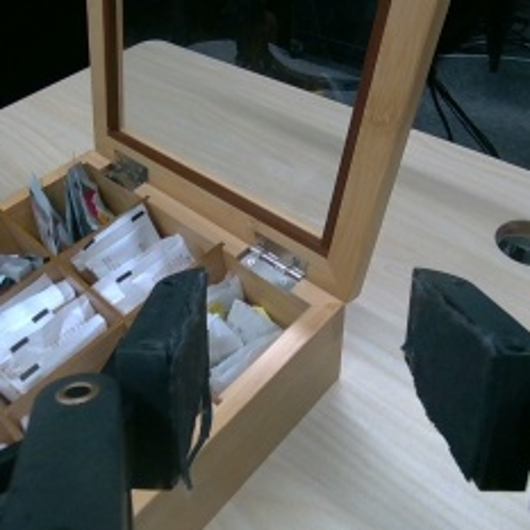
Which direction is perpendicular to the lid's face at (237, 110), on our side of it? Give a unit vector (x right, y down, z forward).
(-0.65, 0.33, -0.68)

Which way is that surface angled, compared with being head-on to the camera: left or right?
left

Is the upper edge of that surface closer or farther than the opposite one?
closer

